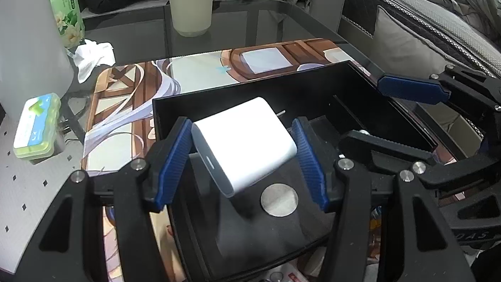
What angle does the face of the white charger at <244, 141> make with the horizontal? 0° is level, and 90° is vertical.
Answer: 21 deg.
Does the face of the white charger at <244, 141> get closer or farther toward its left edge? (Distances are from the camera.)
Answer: Closer.
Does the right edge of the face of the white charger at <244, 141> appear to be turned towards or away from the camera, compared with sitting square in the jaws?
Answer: Away from the camera.
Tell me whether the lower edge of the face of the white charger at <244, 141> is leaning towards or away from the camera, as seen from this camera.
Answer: Towards the camera.
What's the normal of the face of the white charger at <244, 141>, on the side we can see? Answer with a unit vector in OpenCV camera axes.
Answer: x=0.26, y=-0.30, z=-0.92
